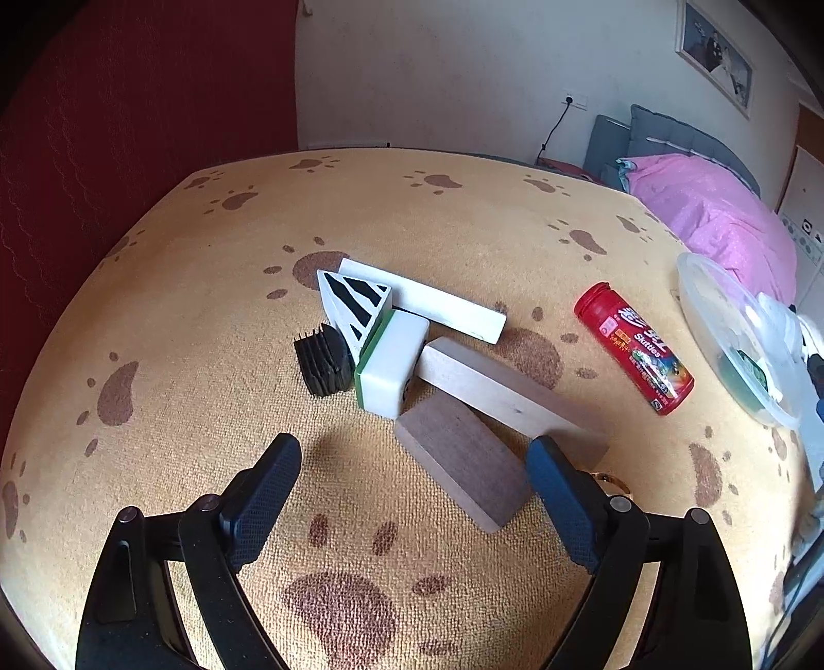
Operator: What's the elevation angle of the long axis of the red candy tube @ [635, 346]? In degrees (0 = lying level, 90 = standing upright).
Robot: 3°
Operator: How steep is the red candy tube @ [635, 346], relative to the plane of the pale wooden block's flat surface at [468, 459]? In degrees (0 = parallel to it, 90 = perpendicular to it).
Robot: 2°
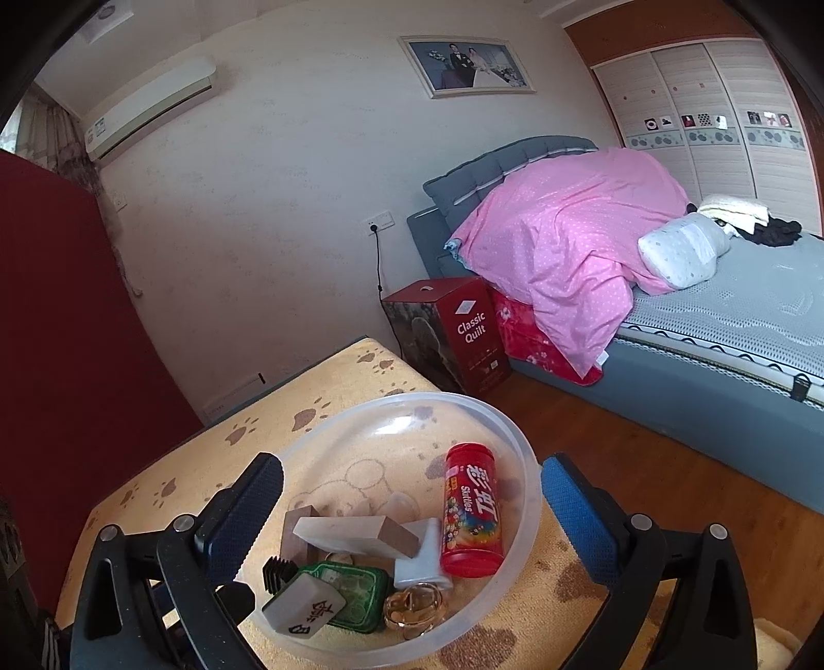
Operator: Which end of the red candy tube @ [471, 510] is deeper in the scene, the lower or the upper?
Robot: upper
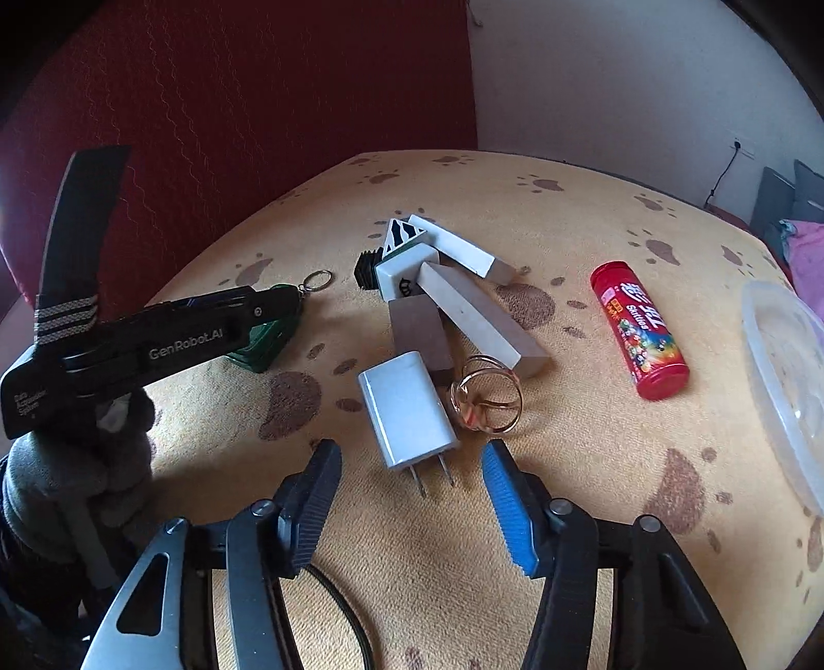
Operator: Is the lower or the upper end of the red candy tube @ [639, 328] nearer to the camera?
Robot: lower
